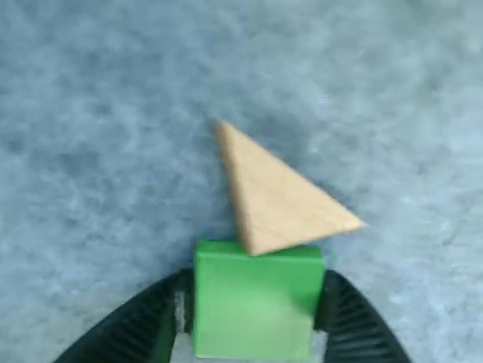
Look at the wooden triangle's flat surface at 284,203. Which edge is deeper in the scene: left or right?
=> right
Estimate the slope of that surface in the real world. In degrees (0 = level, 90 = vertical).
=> 1°
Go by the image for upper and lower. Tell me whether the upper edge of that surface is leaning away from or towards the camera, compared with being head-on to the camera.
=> towards
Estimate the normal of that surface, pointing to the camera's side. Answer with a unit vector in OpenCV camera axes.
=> [0.10, 0.24, -0.97]
